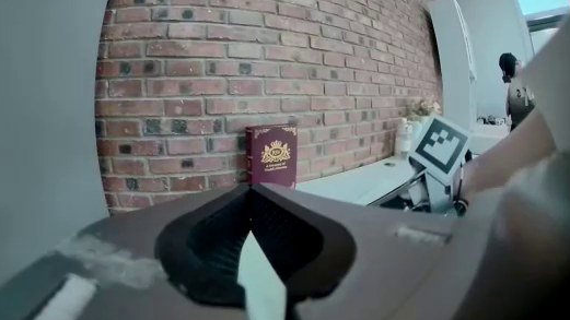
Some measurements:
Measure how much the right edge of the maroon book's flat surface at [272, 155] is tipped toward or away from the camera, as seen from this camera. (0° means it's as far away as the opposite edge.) 27° away
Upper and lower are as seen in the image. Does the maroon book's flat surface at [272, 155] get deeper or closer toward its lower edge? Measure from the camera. deeper
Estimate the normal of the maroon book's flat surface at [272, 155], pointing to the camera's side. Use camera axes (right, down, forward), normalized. x=0.49, y=0.28, z=-0.82
